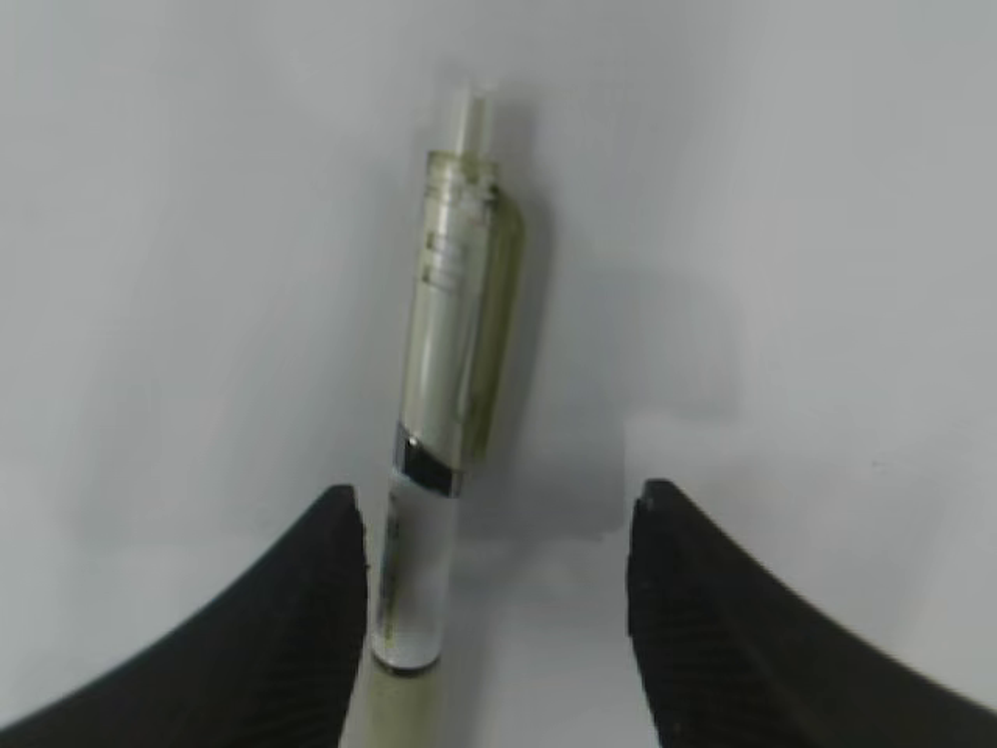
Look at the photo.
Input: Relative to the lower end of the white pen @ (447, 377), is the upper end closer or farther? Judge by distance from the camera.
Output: Closer
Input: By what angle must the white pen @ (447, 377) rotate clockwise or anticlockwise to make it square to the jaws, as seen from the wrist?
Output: Turn it 9° anticlockwise
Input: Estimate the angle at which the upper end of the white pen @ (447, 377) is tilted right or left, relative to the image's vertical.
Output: 9° right
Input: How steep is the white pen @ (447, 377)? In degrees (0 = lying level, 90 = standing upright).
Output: 0°
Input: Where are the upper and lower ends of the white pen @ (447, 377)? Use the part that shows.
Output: (491, 93) and (401, 673)
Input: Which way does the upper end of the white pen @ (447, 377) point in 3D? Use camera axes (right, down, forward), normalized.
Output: [0.16, -0.95, -0.27]
